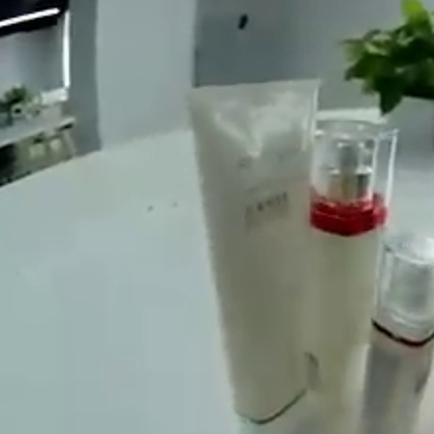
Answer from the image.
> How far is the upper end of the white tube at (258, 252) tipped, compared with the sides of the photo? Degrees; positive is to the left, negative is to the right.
3
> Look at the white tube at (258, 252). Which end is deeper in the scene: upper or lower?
lower
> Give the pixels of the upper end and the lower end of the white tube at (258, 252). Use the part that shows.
(254, 83) and (273, 421)
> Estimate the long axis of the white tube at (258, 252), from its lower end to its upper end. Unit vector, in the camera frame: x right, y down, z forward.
[-0.10, -0.94, -0.34]
